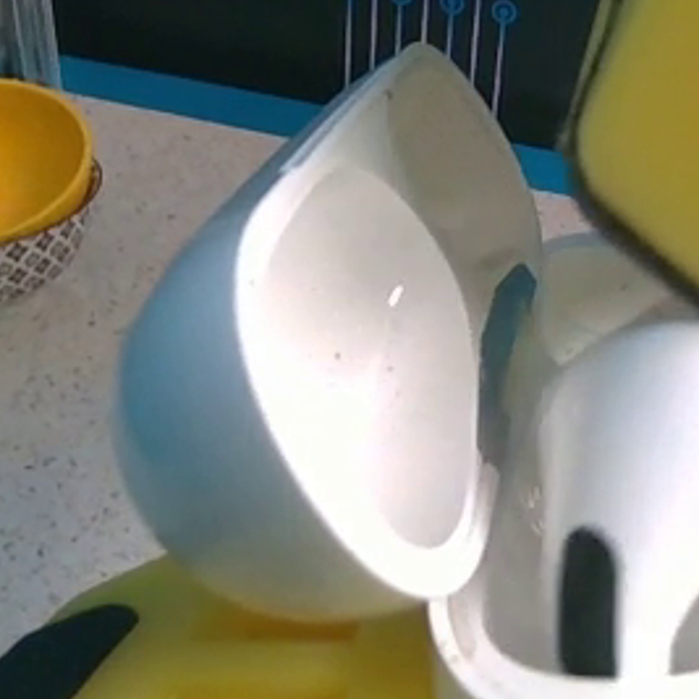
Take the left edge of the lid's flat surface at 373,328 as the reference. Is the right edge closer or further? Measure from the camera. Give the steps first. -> Normal (right, down, forward): (0.77, -0.42, -0.48)
Result: further
